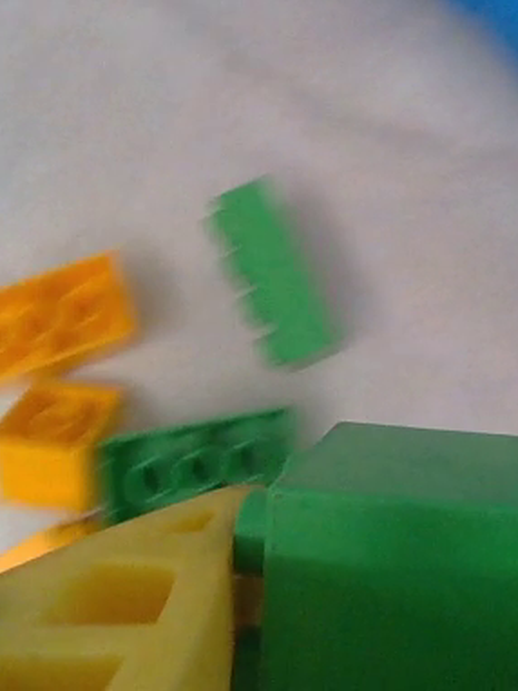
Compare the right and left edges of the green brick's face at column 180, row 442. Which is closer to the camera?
right

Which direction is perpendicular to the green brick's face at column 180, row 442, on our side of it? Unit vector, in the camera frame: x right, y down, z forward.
x=-0.15, y=-0.18, z=-0.97

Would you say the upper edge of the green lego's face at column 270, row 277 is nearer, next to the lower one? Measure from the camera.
no

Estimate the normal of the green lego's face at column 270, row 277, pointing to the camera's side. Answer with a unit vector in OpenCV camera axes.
x=-0.18, y=-0.14, z=-0.97

